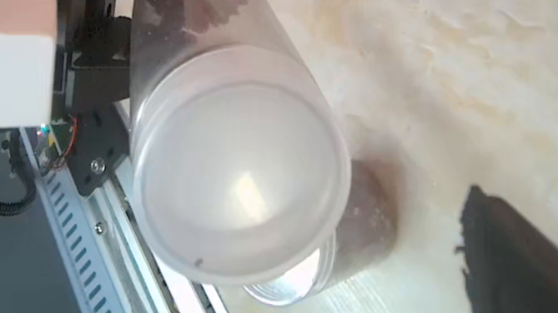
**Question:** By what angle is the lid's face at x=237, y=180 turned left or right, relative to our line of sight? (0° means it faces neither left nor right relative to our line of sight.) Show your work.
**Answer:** Normal (right, down, forward): (0.16, 0.48, -0.86)
Result: Right by 6 degrees.

